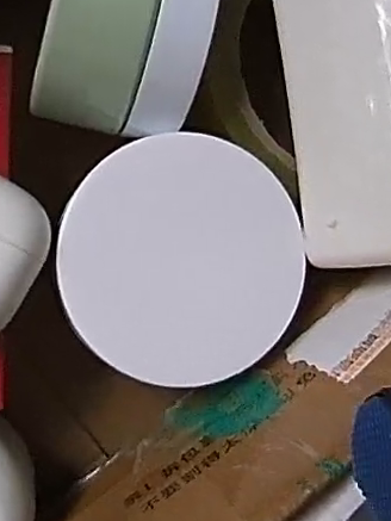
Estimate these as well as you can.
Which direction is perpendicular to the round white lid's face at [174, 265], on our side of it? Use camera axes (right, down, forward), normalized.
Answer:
(0.23, -0.02, -0.97)
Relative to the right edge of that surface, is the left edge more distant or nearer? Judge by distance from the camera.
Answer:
Nearer
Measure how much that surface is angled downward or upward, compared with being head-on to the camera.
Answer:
Upward by 1°
